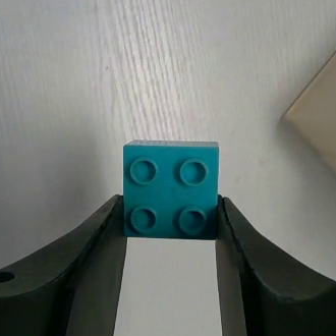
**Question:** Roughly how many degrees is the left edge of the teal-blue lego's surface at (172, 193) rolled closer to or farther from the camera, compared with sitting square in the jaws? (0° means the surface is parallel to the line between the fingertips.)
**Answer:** Farther by 1°

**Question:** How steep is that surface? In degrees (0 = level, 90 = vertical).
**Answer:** 18°

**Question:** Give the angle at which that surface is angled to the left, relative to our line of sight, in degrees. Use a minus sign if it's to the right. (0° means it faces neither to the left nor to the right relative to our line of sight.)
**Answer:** 3

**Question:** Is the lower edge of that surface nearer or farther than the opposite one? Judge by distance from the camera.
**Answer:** Farther

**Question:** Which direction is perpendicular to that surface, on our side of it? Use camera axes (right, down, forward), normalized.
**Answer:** (-0.07, 0.16, -0.99)

